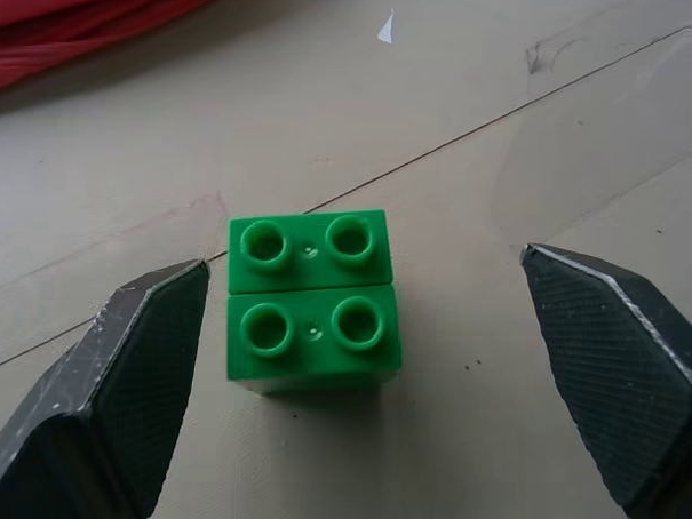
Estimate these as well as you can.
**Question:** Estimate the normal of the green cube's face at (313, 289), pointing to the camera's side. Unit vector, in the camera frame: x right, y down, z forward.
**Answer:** (0.06, -0.39, -0.92)

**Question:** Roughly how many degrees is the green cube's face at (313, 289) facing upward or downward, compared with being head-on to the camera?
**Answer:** 19° up

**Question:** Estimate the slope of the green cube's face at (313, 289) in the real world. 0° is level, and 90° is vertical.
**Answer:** 2°

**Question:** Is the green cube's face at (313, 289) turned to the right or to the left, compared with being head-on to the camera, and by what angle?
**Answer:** 0°

